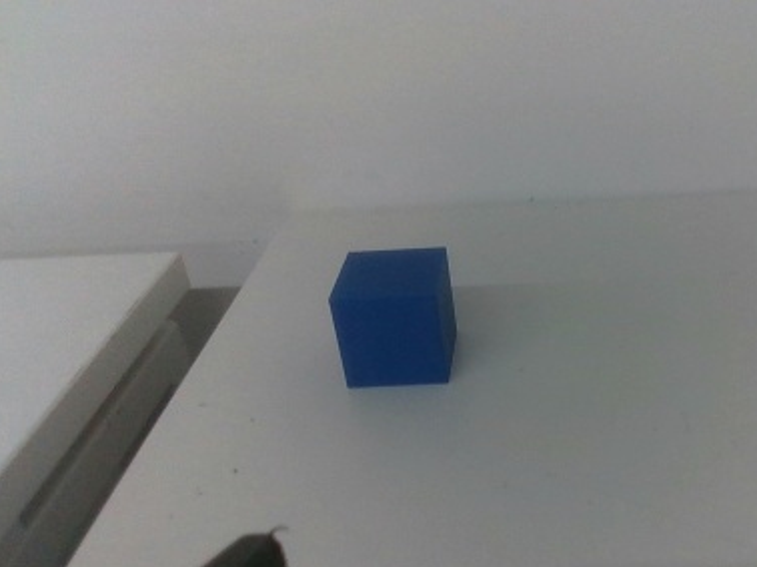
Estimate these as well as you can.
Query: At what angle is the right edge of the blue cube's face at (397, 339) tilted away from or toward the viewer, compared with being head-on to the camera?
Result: 7° toward
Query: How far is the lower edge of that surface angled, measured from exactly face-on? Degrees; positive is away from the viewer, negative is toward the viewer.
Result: 38
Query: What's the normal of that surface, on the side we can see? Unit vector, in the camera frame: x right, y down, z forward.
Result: (-0.11, 0.56, -0.82)
